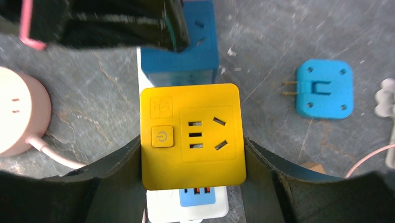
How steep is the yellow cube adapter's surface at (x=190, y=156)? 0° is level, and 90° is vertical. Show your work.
Normal (right, down, forward): [0.02, -0.13, -0.99]
Up: [-0.03, -0.14, -0.99]
Result: 3°
